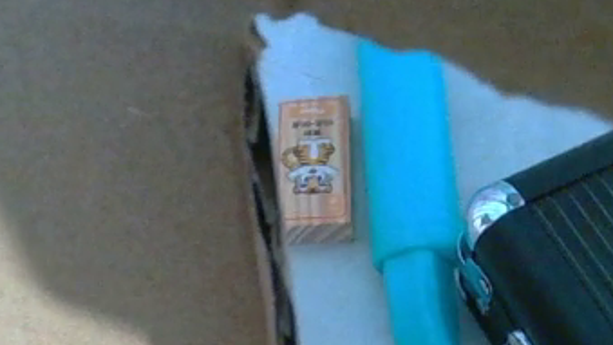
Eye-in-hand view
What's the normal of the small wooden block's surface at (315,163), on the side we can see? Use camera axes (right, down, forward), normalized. x=-0.17, y=-0.55, z=-0.82
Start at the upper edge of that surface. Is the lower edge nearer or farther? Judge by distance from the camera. Nearer.
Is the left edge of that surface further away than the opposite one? Yes.
